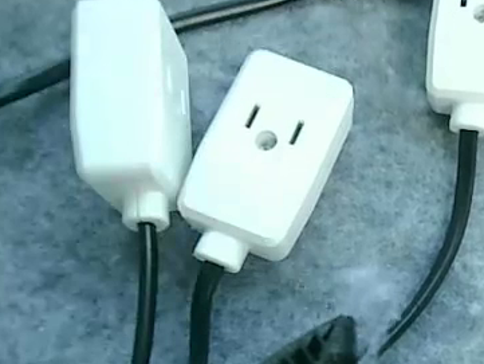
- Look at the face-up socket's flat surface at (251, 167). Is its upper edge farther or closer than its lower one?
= farther
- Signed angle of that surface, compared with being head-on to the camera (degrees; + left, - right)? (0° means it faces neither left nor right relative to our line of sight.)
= 5
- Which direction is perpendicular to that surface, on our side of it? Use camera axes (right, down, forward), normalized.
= (-0.10, -0.39, -0.92)
